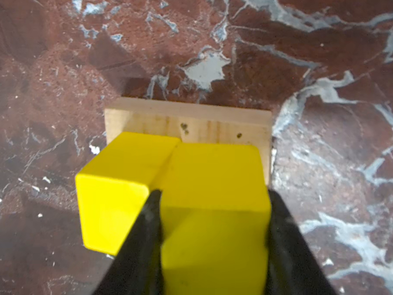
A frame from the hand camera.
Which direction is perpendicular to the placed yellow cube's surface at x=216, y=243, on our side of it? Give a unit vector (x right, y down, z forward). x=-0.04, y=0.43, z=-0.90
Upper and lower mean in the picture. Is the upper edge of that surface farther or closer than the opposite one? Closer
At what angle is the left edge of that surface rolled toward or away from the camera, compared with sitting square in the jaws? Away by 1°
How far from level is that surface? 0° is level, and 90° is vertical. 16°
